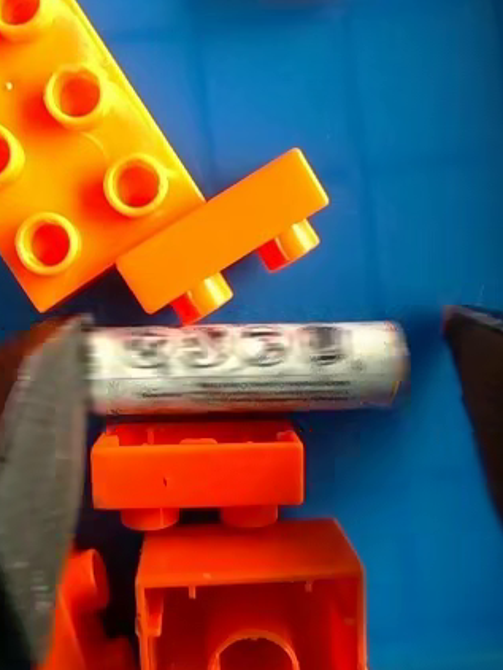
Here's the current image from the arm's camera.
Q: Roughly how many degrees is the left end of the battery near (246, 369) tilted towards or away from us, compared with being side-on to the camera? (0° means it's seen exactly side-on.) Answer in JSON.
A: {"direction": "towards", "degrees": 4}
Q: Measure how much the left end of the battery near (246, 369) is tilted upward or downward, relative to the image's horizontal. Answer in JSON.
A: {"direction": "down", "degrees": 1}
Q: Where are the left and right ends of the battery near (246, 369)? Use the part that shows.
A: (88, 372) and (409, 366)
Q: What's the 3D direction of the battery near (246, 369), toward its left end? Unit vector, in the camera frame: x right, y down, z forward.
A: (-1.00, 0.02, -0.07)
